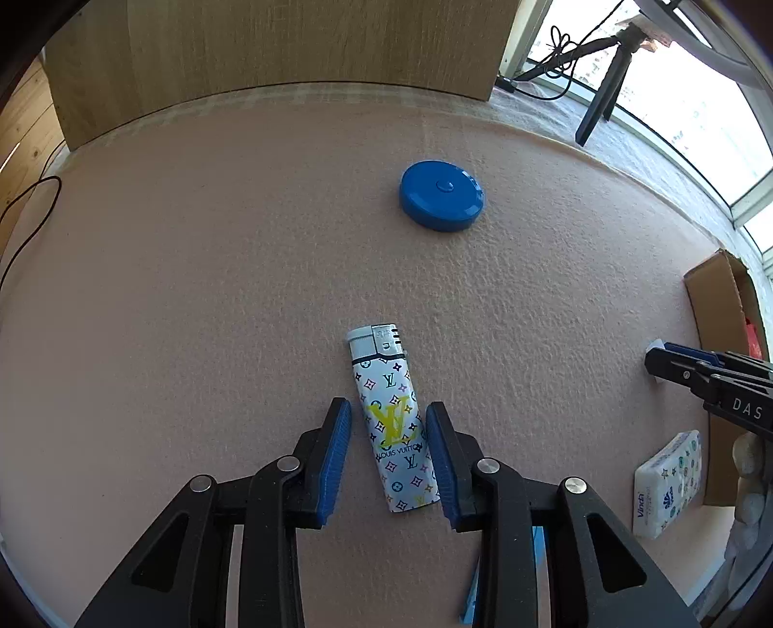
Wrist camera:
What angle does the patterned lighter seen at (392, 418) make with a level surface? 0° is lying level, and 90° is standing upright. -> 1 degree
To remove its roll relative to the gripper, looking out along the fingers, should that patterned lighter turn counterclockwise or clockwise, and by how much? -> Turn it 15 degrees clockwise
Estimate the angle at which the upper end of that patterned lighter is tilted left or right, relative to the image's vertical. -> 13 degrees left
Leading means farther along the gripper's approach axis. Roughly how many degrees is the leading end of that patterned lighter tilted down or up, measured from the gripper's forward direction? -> 59 degrees up
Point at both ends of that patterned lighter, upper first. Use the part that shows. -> (371, 325) and (413, 509)
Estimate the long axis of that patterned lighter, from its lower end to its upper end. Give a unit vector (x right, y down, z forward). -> (-0.22, -0.93, 0.31)
